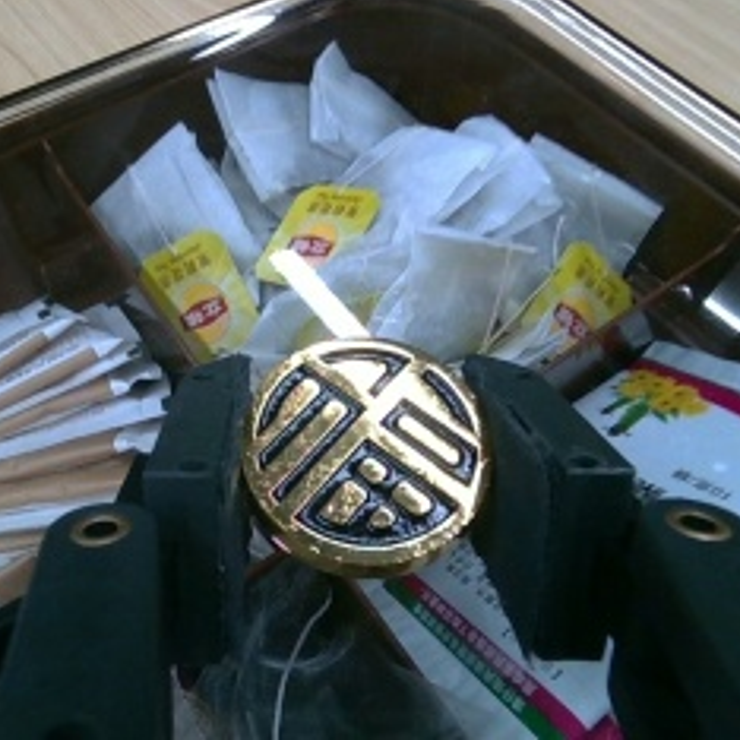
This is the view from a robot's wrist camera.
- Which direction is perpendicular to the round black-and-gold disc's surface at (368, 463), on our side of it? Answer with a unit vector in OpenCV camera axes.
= (0.00, -0.55, -0.84)
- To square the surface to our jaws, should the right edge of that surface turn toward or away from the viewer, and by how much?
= Turn it 5° away from the viewer
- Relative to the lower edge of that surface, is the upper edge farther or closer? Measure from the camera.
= Farther
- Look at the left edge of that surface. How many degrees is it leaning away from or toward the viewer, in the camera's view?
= 0°
